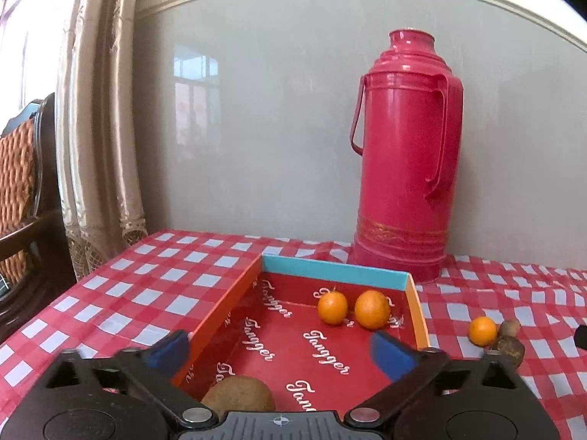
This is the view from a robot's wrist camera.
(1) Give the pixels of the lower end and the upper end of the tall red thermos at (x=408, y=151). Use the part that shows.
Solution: (x=397, y=277) and (x=401, y=28)
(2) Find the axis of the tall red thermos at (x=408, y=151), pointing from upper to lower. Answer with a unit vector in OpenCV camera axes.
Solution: (0.03, 0.96, 0.28)
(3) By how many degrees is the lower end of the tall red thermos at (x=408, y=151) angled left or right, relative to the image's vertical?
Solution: 1 deg left
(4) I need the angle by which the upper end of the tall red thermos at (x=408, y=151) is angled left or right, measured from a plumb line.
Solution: 3 deg left
